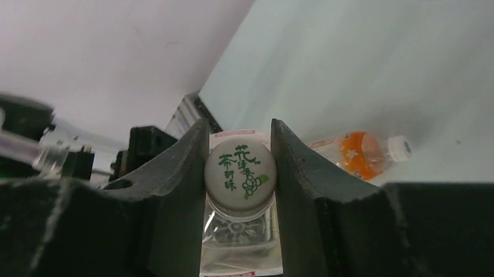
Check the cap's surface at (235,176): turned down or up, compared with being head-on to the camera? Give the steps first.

Normal (right, down, forward): [-0.15, -0.31, -0.94]
Result: up

